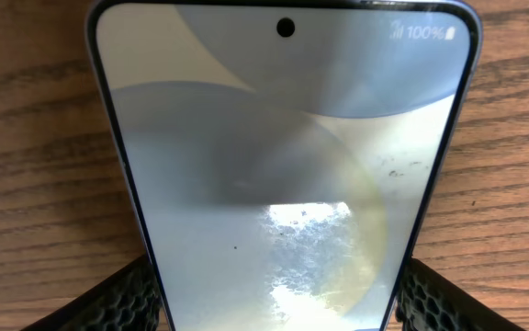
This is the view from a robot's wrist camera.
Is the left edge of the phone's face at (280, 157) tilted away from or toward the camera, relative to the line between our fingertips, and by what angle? toward by 2 degrees
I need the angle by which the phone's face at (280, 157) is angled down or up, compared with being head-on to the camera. down by 28 degrees
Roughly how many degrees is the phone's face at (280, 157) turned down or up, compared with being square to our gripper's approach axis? down by 3 degrees
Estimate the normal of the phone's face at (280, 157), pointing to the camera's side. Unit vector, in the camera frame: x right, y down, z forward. [-0.03, 0.49, -0.87]
